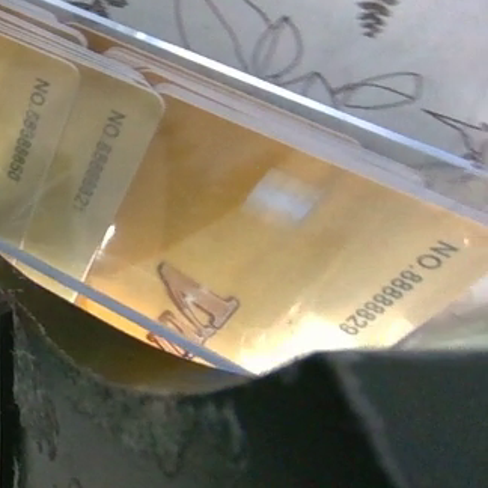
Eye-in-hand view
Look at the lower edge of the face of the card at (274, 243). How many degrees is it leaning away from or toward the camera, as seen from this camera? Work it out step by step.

Normal (right, down, forward): x=-0.02, y=0.47, z=-0.88
Result: 28 degrees away

